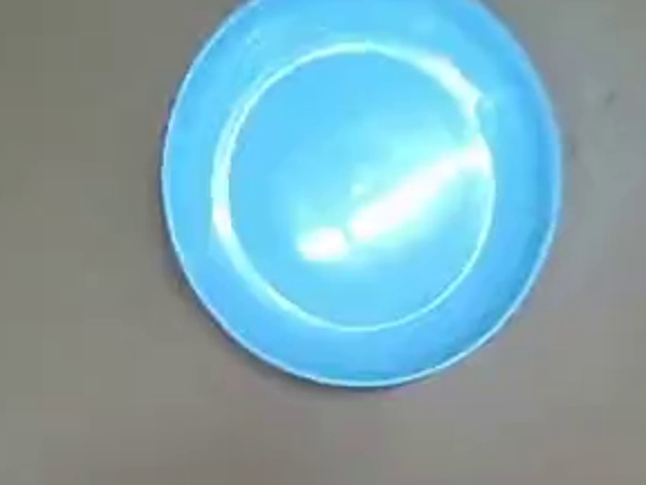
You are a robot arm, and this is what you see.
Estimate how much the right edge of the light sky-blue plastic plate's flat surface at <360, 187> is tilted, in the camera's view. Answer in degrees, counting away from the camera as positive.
4

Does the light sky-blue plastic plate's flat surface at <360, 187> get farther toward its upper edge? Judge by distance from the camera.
yep

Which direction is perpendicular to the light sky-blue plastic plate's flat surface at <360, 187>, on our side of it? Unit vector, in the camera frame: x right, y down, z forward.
x=0.03, y=-0.12, z=-0.99

